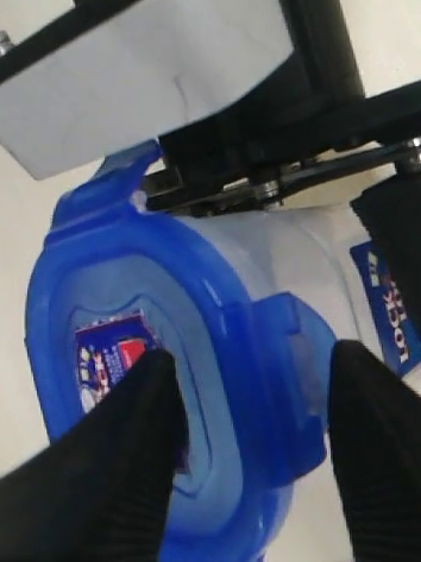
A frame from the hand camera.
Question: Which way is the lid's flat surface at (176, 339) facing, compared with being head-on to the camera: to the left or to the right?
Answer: Left.

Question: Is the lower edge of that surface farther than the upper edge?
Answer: Yes.

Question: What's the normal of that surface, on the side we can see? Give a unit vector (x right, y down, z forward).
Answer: (-0.63, 0.17, -0.75)

